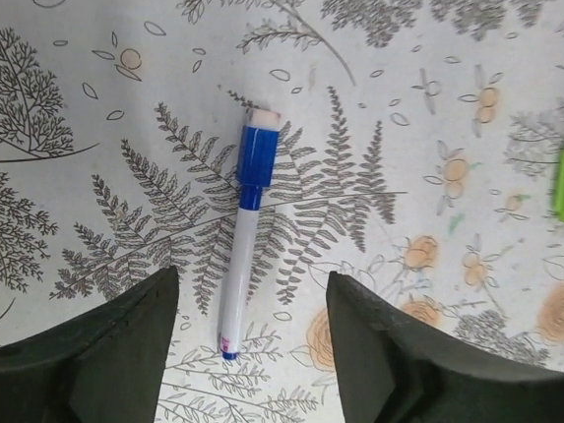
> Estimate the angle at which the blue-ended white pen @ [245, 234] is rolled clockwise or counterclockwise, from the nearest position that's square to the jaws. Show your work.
Ends: upper [264, 110]; lower [225, 359]
Axis, lower to upper (right, down, forward): x=0.17, y=-0.95, z=-0.26
Fingers: x=-0.04, y=-0.74, z=0.68
Result: 10° CW
